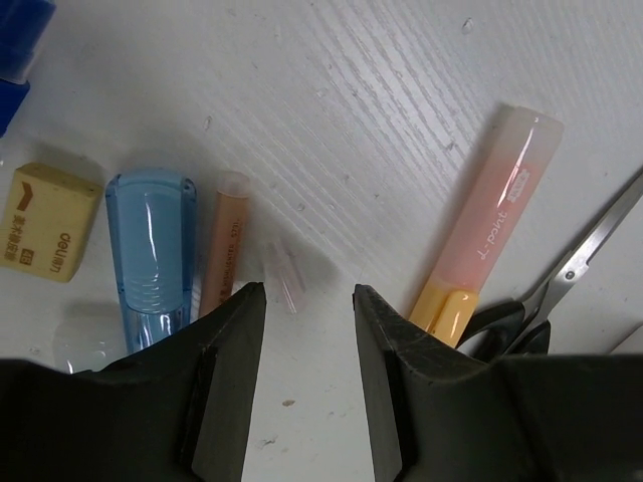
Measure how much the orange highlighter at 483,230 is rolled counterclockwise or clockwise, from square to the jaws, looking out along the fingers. 25° clockwise
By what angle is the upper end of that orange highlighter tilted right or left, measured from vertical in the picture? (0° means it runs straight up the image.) 27° right
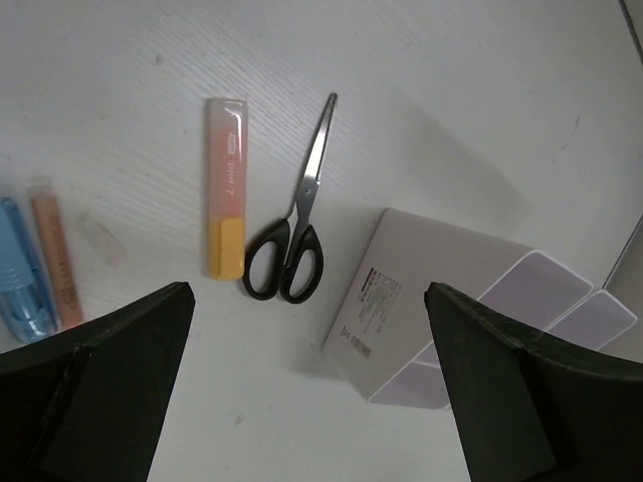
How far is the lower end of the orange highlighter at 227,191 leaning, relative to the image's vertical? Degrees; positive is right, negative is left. -2
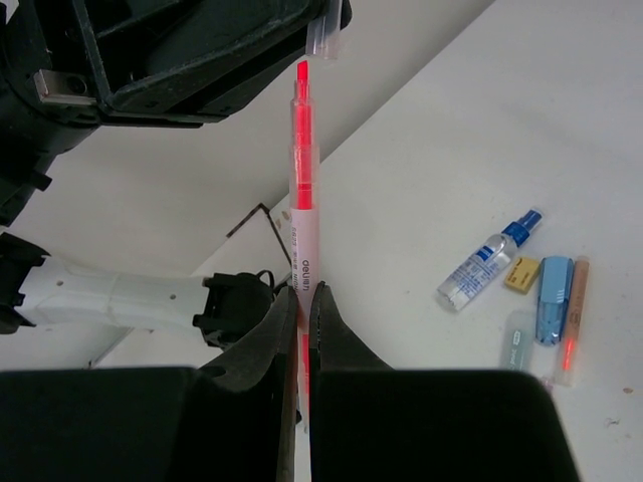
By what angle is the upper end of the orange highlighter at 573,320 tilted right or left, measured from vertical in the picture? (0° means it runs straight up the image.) 10° right
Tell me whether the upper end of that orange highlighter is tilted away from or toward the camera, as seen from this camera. away from the camera
